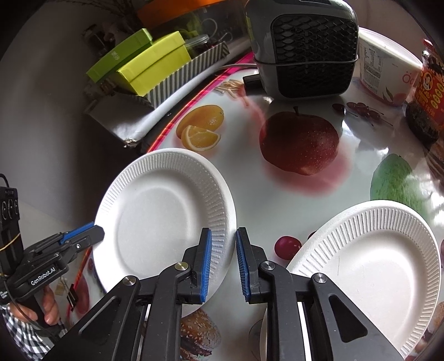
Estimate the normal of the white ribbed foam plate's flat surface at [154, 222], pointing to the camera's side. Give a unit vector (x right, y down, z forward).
x=-0.28, y=-0.41, z=-0.86

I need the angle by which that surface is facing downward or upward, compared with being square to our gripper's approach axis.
38 degrees upward.

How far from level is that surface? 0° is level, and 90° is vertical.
4 degrees.

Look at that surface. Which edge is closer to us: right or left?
The right edge.

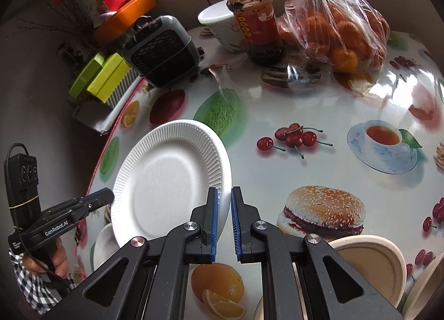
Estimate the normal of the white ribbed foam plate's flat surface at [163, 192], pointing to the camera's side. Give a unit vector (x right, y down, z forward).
x=-0.42, y=-0.37, z=-0.83

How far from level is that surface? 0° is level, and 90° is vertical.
3 degrees.

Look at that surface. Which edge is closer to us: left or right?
The right edge.

